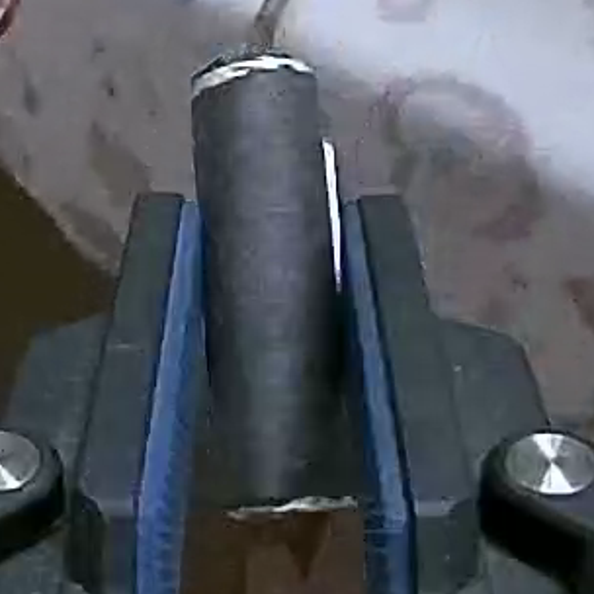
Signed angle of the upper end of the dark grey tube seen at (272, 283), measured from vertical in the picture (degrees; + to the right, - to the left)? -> -3
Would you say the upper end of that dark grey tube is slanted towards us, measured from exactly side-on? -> No
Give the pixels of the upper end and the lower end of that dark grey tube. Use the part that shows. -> (258, 52) and (286, 513)
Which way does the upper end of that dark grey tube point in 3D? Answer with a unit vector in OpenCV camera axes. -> (-0.07, -0.97, 0.25)
